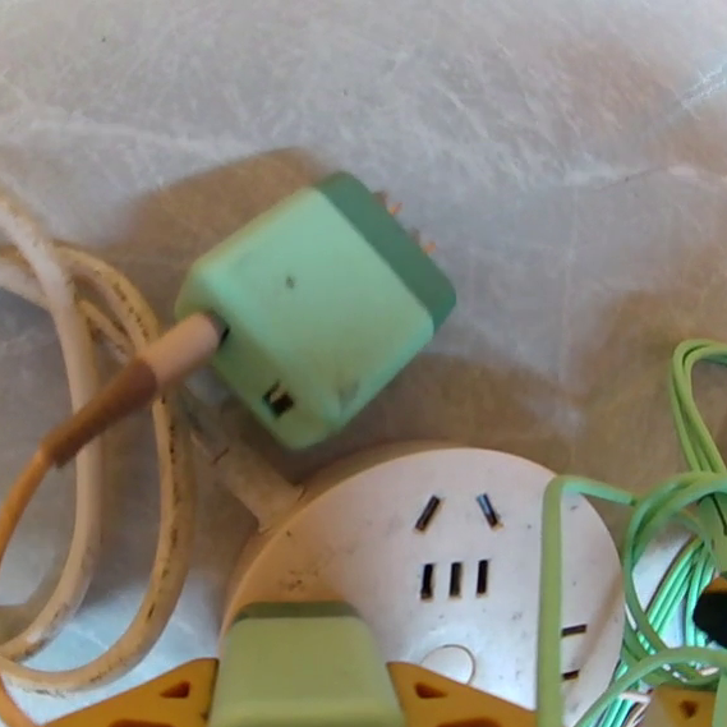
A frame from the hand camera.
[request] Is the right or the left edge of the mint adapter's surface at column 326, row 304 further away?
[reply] the right edge
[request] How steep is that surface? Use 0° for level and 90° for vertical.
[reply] 6 degrees
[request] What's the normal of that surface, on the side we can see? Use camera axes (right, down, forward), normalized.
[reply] (0.29, -0.14, -0.95)
